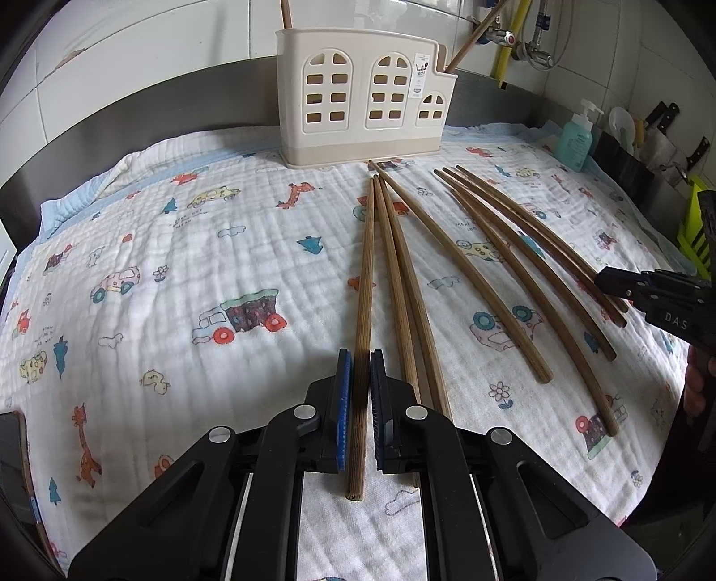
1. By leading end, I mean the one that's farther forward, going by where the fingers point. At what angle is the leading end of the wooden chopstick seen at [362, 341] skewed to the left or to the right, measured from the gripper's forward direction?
to the right by 4°
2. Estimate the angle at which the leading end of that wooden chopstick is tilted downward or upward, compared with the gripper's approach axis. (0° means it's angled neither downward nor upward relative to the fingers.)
upward by 36°
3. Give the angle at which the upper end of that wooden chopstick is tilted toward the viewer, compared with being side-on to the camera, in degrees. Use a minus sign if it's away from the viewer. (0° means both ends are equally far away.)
-41
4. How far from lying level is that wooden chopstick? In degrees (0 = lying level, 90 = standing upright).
1°
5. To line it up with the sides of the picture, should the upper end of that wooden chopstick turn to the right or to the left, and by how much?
turn it to the left by 3°
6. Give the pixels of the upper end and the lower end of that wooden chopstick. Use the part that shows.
[371, 179] and [353, 500]
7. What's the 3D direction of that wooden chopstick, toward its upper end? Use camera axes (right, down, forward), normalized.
x=0.06, y=-0.79, z=0.62
